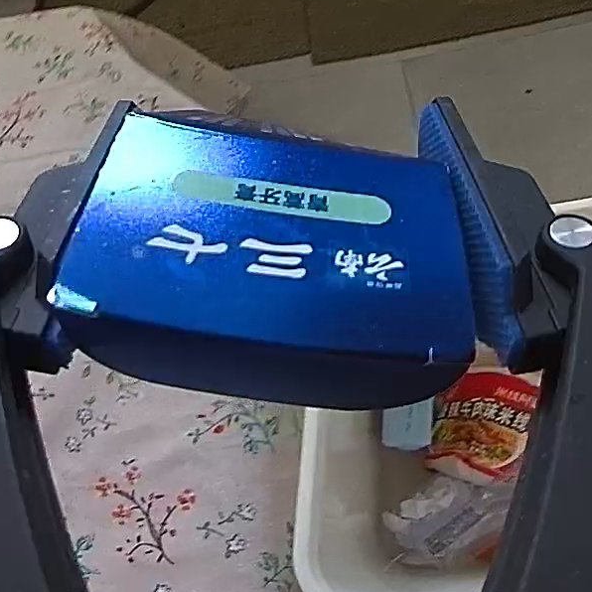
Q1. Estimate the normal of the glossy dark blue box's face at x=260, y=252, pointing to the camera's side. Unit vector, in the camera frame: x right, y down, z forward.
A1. [0.15, -0.56, -0.82]

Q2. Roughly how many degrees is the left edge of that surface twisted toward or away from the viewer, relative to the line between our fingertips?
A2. 8 degrees toward

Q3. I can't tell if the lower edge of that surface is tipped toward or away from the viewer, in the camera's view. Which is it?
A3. toward

